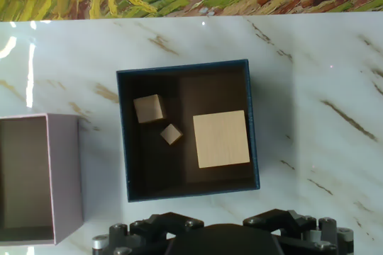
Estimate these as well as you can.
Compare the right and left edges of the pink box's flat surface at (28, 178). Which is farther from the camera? Left.
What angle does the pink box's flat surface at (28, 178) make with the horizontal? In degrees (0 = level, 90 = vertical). 0 deg.
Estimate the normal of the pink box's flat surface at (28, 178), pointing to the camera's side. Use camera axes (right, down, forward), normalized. (-0.10, 0.01, -1.00)
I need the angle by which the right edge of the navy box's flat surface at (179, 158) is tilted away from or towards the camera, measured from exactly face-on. Towards by 7 deg.
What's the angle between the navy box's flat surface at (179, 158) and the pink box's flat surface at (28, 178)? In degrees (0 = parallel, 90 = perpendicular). 1 deg.
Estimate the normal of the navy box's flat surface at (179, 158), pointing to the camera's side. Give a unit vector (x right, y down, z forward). (-0.09, 0.02, -1.00)
